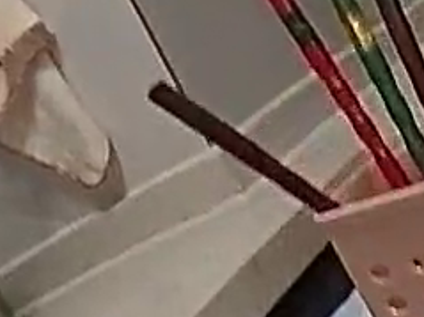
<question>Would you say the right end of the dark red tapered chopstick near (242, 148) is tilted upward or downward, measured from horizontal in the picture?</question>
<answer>down</answer>
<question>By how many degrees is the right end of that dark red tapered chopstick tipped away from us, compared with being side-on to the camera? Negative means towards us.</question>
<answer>7</answer>
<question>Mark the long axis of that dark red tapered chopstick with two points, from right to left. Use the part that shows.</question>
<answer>(333, 211) and (151, 87)</answer>
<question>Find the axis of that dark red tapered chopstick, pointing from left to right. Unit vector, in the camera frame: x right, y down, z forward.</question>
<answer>(0.82, 0.57, 0.10)</answer>
